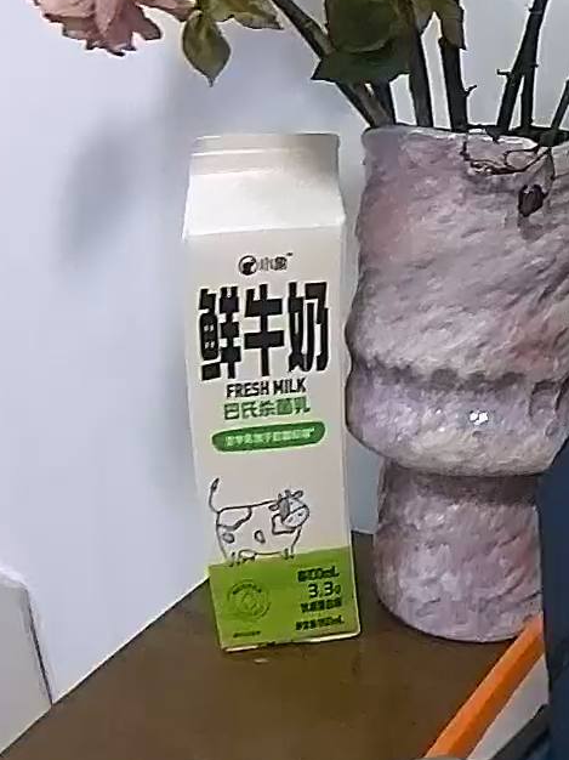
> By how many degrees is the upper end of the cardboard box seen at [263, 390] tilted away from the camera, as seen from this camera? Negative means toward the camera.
-16
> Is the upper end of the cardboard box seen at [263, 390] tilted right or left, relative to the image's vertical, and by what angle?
1 degree left.
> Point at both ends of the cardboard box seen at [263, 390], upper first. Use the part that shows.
[271, 134] and [282, 645]
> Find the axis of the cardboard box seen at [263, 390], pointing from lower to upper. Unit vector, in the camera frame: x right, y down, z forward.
x=-0.03, y=-0.97, z=-0.24
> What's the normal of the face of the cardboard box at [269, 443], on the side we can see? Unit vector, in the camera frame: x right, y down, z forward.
x=0.04, y=0.27, z=-0.96
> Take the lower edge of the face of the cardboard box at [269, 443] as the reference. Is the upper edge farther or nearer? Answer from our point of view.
Nearer.
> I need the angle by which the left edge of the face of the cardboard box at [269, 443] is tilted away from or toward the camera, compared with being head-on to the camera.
2 degrees toward.
